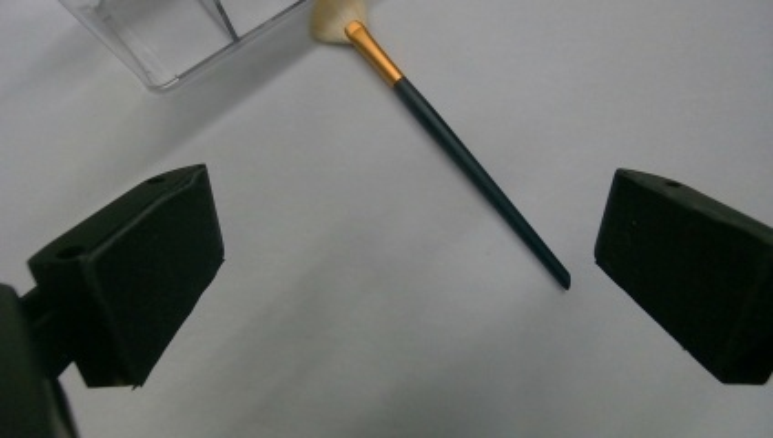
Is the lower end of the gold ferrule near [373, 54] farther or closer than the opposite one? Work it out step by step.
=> Ends: lower [397, 81]; upper [349, 24]
Axis, upper to lower (right, down, forward): x=0.60, y=0.78, z=-0.16
Result: closer
